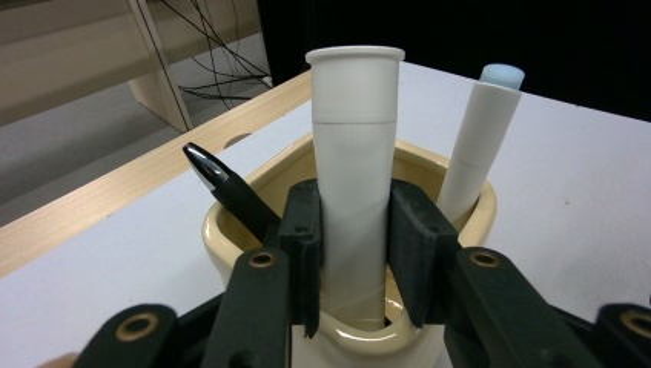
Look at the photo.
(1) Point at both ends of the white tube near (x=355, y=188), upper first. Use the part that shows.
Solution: (x=358, y=47) and (x=352, y=329)
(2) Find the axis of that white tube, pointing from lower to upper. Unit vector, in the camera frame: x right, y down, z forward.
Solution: (0.00, -0.97, -0.22)
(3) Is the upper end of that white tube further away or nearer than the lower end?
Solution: nearer
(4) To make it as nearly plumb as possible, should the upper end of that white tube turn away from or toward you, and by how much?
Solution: turn it toward me by 29 deg
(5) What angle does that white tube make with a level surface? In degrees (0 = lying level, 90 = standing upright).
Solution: 61 deg
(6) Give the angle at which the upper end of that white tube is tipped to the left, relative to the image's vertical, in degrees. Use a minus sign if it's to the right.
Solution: -1
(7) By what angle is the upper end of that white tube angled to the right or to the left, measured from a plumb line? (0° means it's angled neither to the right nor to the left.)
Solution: to the right by 2 deg
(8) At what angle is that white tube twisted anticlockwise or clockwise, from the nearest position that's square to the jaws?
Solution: 0 deg
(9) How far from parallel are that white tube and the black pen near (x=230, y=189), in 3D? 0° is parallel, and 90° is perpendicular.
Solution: 38 deg
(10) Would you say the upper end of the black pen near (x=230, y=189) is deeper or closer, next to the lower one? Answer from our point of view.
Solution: closer
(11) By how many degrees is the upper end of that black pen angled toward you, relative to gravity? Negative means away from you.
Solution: -25
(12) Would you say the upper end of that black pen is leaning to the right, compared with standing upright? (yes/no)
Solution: no
